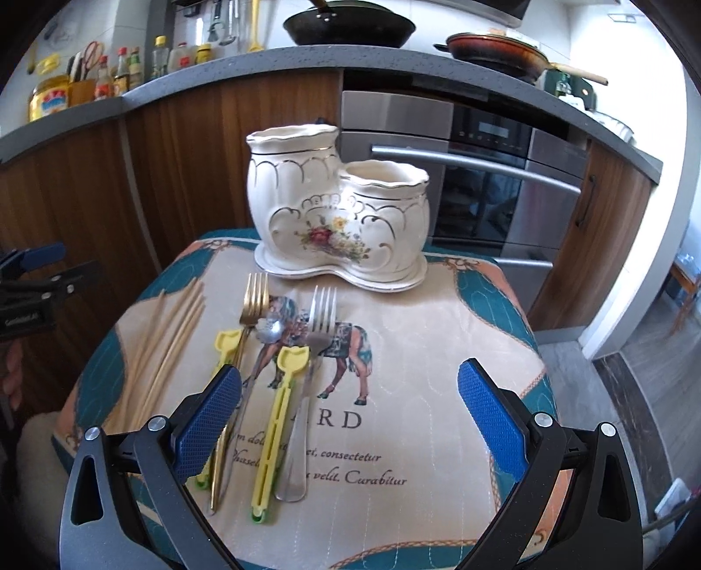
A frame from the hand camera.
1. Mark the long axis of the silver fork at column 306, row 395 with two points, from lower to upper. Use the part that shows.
column 287, row 501 and column 329, row 286
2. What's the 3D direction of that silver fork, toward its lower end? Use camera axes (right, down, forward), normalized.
x=-0.07, y=0.61, z=-0.79
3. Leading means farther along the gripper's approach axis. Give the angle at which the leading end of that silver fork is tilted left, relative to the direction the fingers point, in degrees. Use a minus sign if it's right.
-5
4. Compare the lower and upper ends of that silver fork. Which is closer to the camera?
Lower
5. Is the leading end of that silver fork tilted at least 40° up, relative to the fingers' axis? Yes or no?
No
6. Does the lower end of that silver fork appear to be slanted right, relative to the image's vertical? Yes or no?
No
